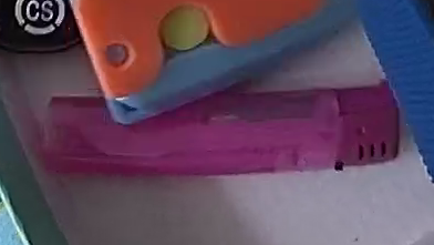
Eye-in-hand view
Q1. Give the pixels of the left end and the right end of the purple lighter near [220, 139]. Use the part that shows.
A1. [40, 147] and [398, 113]

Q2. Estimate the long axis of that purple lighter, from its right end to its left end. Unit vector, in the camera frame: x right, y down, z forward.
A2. [-1.00, 0.09, 0.02]

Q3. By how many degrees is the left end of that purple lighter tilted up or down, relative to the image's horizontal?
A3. Down by 5 degrees

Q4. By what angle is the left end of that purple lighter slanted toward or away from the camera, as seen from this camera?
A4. Away by 1 degree

